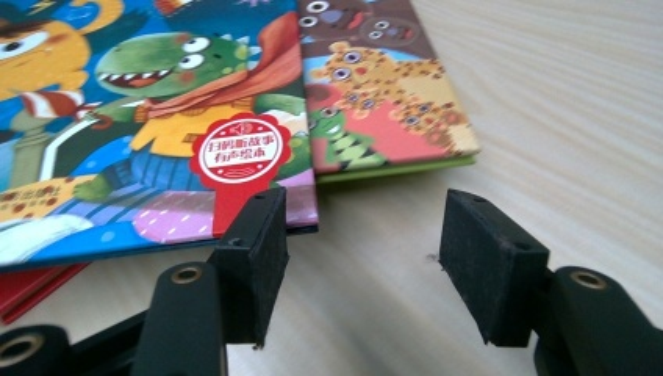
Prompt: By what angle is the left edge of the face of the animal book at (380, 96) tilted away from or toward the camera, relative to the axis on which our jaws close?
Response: Away from the camera by 3 deg

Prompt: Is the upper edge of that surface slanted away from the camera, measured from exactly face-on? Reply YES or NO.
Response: YES

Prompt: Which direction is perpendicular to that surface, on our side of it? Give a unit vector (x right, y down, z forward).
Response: [-0.05, -0.56, -0.83]

